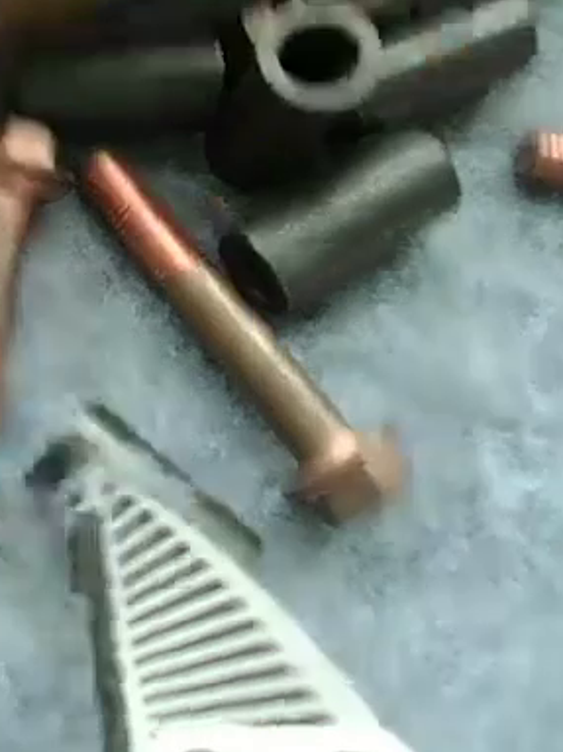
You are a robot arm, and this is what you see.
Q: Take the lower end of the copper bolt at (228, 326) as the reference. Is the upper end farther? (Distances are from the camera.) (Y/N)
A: Y
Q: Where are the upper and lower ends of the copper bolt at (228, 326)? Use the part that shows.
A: (87, 160) and (380, 503)
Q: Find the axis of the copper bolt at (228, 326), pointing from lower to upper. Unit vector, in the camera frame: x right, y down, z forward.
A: x=-0.63, y=-0.78, z=0.08
